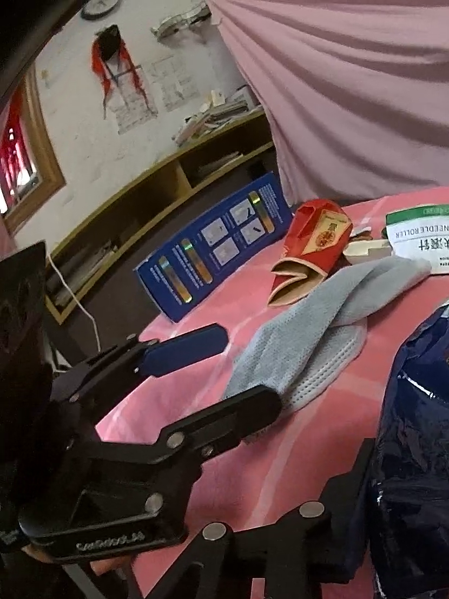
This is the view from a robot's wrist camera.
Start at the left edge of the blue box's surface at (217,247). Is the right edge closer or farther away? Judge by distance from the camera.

farther away

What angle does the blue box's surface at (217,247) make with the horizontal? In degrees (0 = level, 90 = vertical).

84 degrees

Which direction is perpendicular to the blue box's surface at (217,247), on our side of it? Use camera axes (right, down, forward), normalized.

x=0.33, y=0.07, z=-0.94

